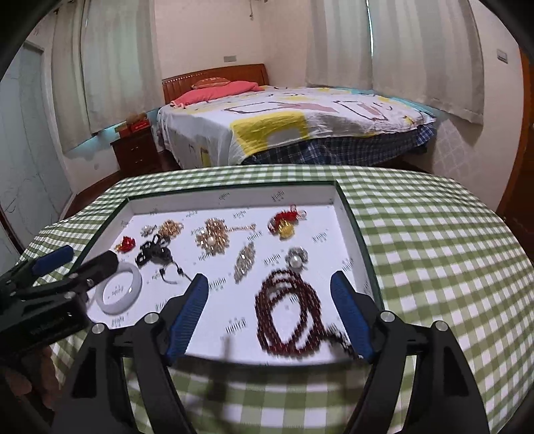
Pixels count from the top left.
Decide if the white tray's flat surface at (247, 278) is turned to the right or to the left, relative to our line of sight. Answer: left
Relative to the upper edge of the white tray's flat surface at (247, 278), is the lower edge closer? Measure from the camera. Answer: yes
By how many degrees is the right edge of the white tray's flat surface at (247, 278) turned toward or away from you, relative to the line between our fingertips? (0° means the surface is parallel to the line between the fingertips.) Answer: toward by 5°
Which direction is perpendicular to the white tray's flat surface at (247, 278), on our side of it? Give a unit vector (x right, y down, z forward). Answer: x=-0.10, y=-0.78, z=-0.61
